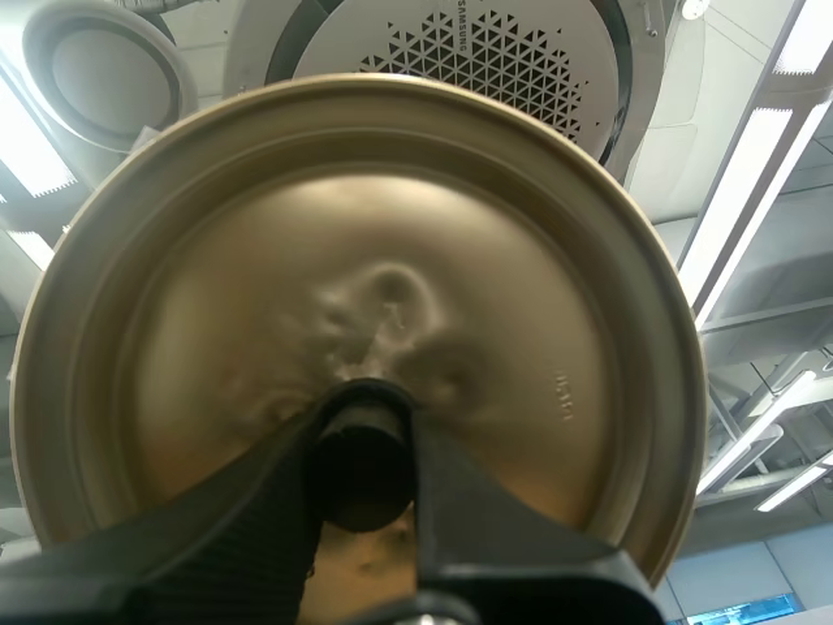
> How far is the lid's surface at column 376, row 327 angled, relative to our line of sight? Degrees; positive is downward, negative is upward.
7
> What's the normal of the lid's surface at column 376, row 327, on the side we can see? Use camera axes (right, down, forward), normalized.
[-0.01, 0.09, -1.00]
